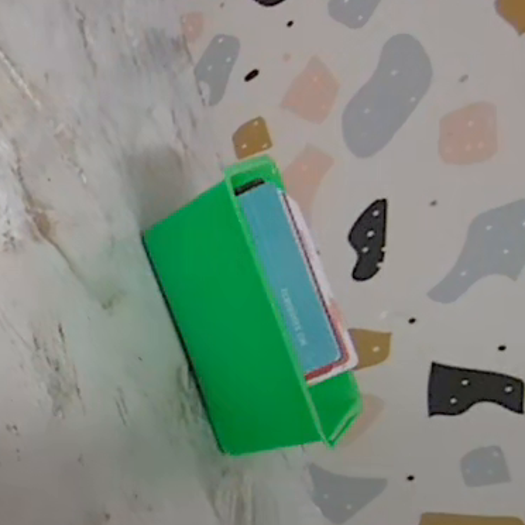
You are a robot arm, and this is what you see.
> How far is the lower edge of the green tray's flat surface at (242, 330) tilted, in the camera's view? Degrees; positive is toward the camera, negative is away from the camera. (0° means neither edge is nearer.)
-15
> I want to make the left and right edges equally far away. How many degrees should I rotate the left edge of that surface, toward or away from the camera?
turn it toward the camera by 27 degrees
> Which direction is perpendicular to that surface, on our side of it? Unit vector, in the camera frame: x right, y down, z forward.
[-0.43, 0.20, -0.88]
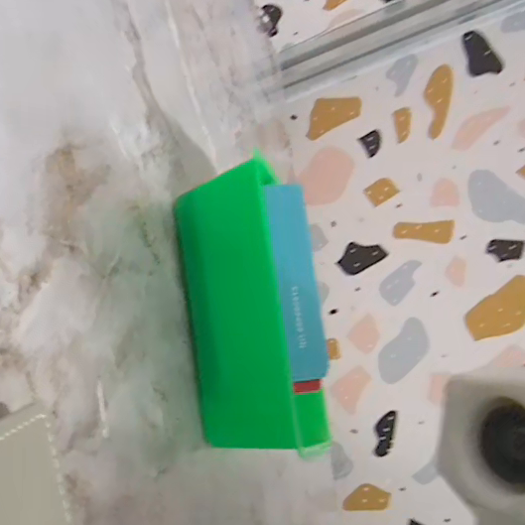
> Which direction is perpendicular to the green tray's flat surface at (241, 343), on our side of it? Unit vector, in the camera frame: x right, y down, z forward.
[-0.47, -0.09, -0.88]
